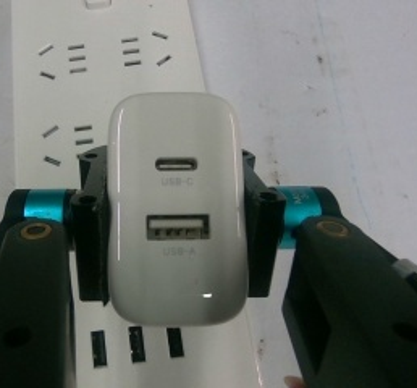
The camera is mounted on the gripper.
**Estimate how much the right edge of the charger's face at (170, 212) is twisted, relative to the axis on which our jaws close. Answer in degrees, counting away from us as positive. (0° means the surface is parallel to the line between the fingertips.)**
-5

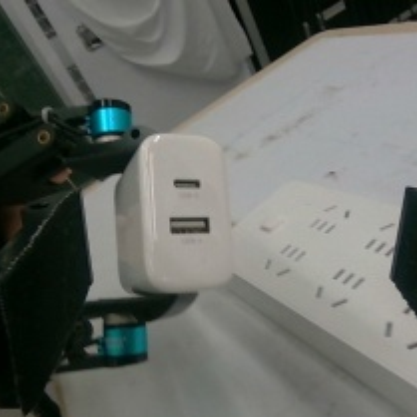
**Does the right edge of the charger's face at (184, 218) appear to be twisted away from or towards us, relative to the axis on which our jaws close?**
Away.

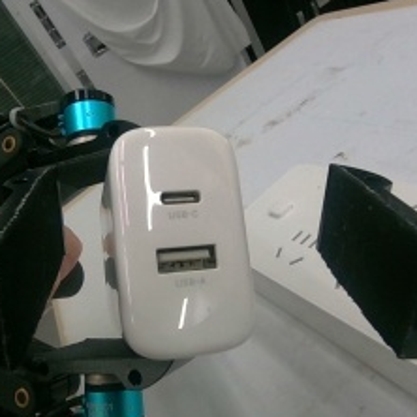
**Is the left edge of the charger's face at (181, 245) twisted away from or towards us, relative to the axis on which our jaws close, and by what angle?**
Towards by 7 degrees.

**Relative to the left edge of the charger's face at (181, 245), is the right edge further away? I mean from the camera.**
Yep.

